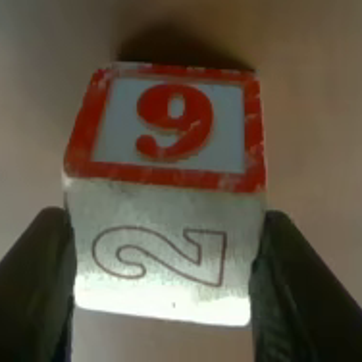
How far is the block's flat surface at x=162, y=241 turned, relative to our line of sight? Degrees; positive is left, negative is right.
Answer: 8
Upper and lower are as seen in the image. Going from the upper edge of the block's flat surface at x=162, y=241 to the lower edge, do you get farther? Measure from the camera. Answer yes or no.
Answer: yes
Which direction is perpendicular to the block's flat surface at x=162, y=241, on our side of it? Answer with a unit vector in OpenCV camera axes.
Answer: [-0.07, 0.63, -0.77]
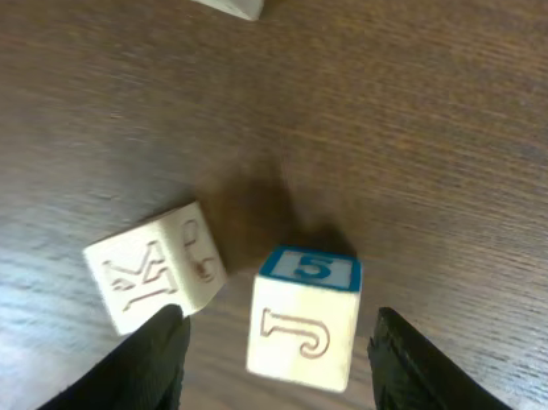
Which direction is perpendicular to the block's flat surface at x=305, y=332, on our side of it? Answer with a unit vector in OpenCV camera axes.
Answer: [-0.21, 0.20, -0.96]
